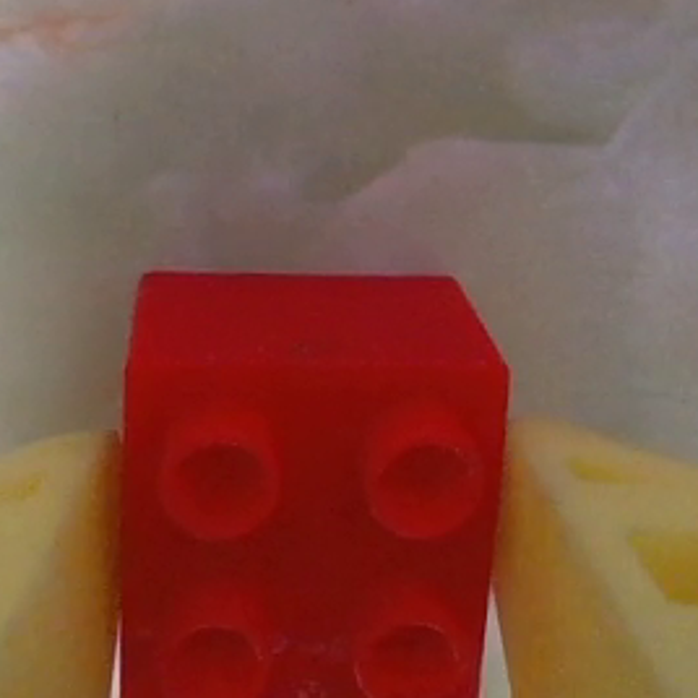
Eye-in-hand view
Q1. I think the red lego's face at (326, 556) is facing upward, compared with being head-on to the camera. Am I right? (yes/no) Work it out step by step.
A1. Normal (right, down, forward): (0.11, 0.41, -0.91)
Result: no

